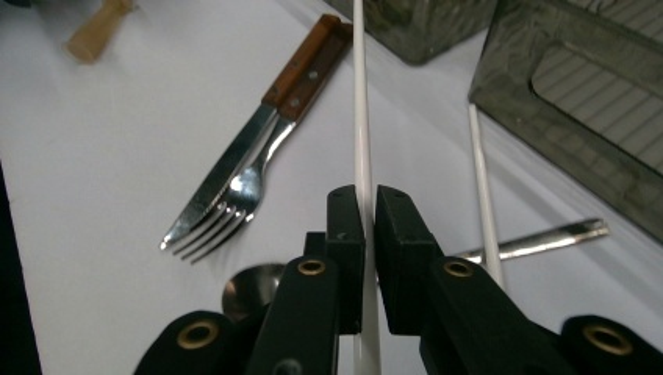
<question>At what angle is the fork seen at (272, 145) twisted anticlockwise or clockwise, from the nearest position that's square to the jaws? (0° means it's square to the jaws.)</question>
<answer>32 degrees clockwise</answer>
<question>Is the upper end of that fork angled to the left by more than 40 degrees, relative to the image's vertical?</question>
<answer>No</answer>
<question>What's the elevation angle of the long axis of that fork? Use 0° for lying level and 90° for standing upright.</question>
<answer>4 degrees</answer>
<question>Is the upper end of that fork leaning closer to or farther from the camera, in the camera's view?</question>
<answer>Farther</answer>
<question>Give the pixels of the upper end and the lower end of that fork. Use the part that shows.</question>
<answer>(348, 23) and (197, 266)</answer>
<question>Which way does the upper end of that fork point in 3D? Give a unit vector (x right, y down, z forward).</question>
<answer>x=0.41, y=-0.82, z=0.39</answer>
